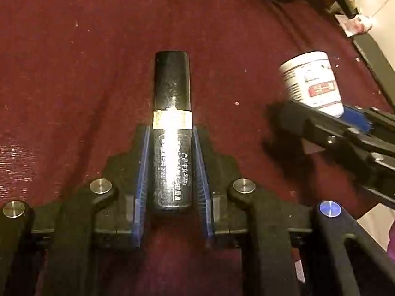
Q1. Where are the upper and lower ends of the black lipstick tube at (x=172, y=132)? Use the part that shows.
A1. (x=172, y=51) and (x=171, y=212)

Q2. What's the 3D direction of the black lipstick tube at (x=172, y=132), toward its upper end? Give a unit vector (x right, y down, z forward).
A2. x=-0.04, y=-0.96, z=0.27

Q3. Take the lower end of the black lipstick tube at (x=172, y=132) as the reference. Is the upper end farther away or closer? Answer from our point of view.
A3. farther away

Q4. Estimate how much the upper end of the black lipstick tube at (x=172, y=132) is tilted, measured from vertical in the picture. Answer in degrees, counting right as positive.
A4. 0

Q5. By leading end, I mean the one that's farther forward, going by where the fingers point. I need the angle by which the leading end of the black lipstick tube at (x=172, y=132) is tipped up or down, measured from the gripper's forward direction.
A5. up by 42 degrees

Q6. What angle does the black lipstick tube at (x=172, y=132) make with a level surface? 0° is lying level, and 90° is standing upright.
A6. 4 degrees

